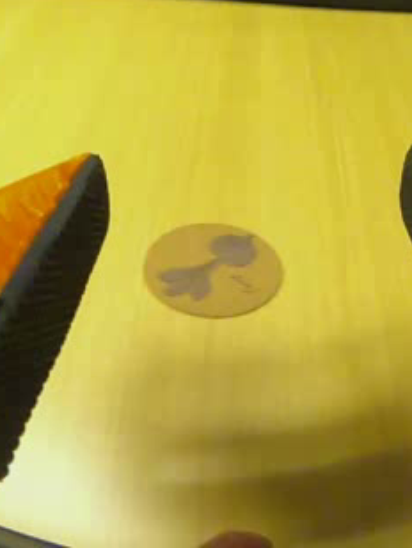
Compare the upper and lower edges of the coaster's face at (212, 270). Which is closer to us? The lower edge
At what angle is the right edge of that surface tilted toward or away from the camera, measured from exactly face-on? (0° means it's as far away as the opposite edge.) Away from the camera by 5 degrees
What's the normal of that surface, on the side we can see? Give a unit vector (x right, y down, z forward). (0.06, -0.51, -0.86)
